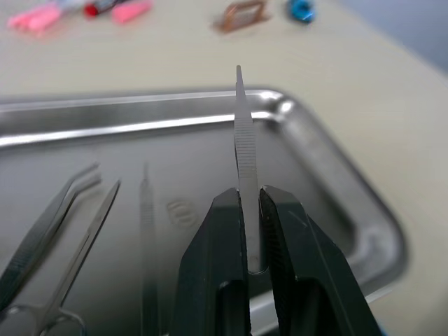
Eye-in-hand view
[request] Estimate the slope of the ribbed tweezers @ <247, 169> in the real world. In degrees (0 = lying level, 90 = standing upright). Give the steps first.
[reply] Ends: upper <236, 66>; lower <257, 272>
Axis, lower to upper (right, down, forward): (-0.03, -0.80, 0.60)
Up: (0.23, -0.63, -0.74)
Result: 3 degrees.
